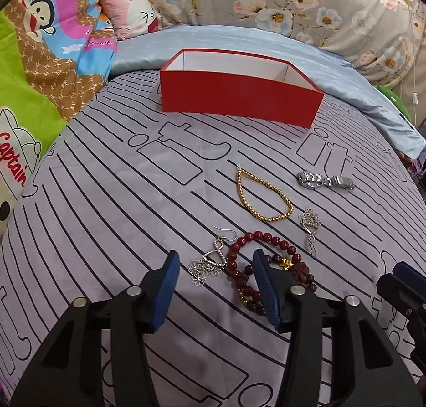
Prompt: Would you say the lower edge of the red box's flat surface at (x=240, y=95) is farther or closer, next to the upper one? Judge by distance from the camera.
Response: Farther

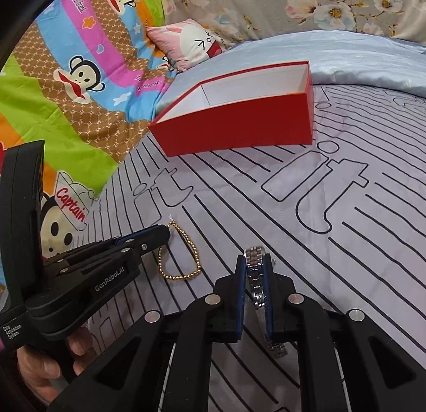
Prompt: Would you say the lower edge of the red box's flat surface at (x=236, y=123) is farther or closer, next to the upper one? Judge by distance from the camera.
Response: Farther

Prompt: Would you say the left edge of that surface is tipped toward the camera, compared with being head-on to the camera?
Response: No

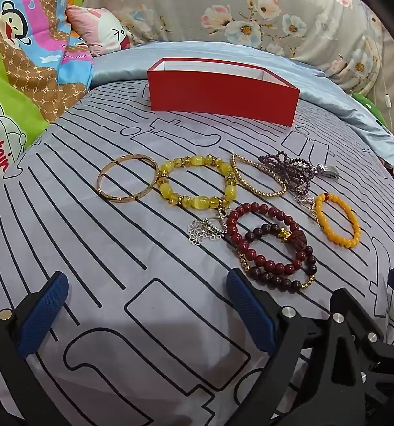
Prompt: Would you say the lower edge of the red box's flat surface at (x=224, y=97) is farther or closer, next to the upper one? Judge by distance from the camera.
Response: Farther

